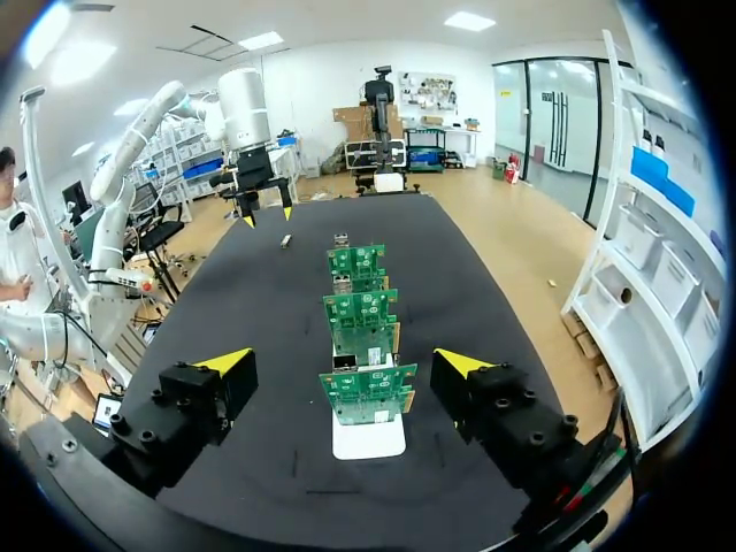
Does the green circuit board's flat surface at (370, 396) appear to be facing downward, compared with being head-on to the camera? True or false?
true
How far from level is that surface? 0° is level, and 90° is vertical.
89°
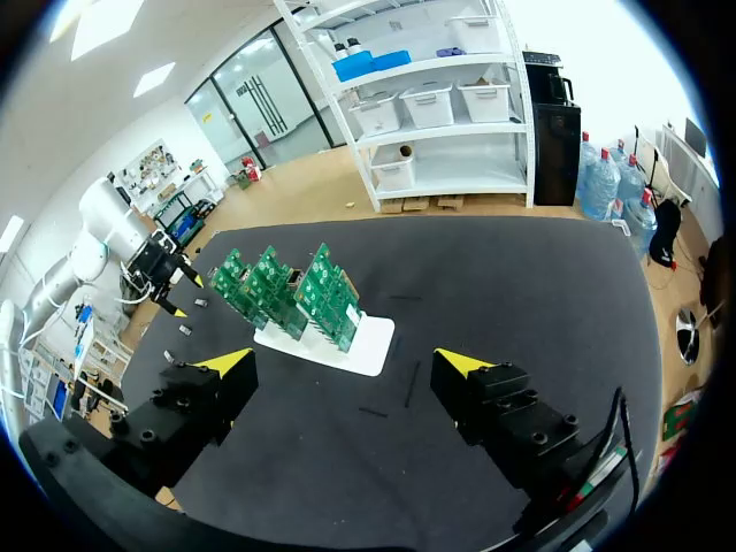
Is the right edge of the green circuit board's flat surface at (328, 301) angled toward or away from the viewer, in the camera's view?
away from the viewer
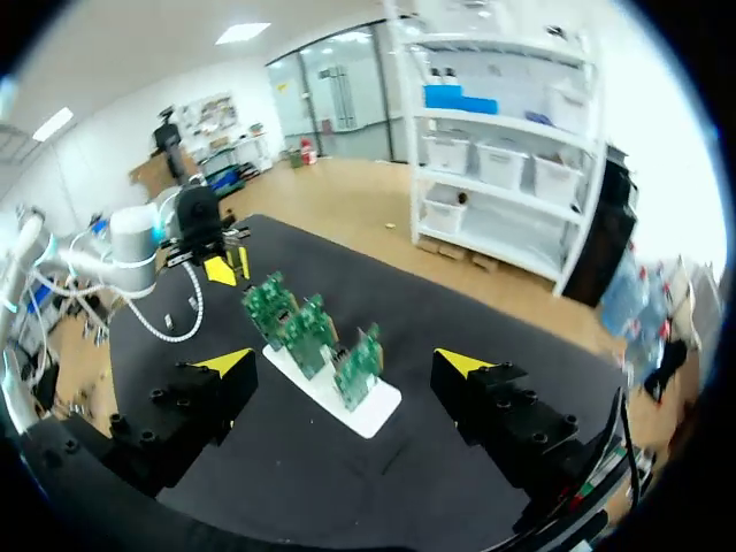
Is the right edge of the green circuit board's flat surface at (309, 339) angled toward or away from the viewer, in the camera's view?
away from the viewer
